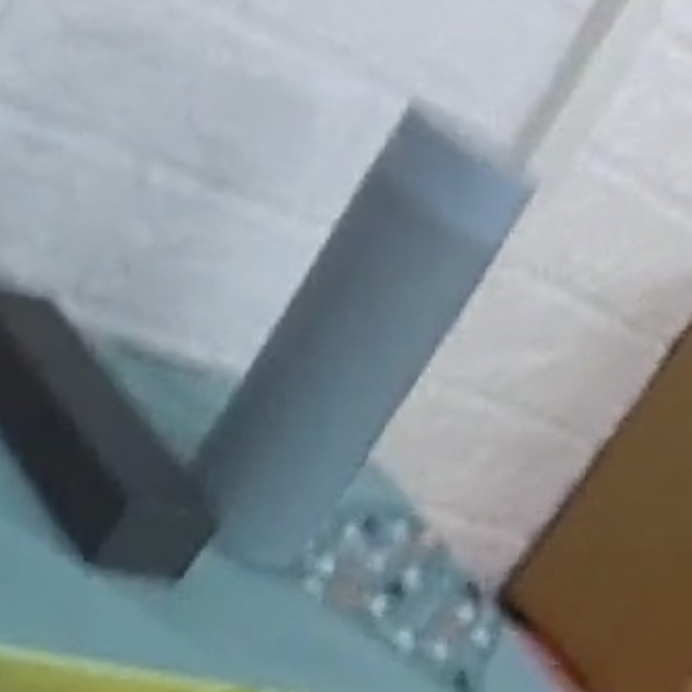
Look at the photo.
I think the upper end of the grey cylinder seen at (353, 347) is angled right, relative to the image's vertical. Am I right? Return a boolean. true
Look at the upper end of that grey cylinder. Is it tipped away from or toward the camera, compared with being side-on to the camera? toward
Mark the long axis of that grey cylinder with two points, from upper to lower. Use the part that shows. (474, 141) and (225, 549)
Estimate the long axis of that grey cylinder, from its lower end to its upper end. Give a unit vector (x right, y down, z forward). [0.52, -0.82, -0.25]
